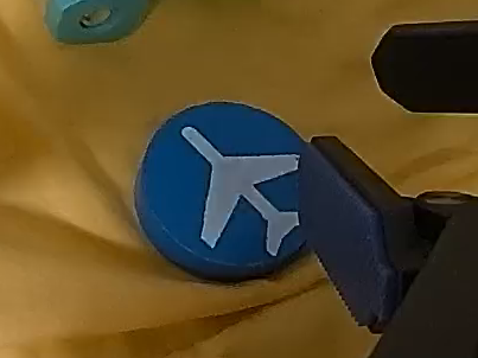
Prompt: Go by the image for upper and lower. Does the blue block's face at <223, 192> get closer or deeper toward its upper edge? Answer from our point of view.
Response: deeper

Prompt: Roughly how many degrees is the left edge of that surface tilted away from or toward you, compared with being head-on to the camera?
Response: toward by 14°

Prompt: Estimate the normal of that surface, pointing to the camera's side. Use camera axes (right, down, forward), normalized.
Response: x=0.23, y=-0.40, z=-0.88

